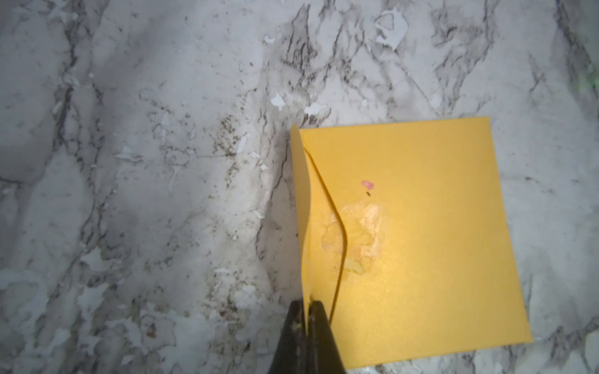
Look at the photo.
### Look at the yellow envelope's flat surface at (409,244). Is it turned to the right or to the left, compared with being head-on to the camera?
To the right

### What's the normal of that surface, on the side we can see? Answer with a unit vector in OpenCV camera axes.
(0.09, -0.16, -0.98)

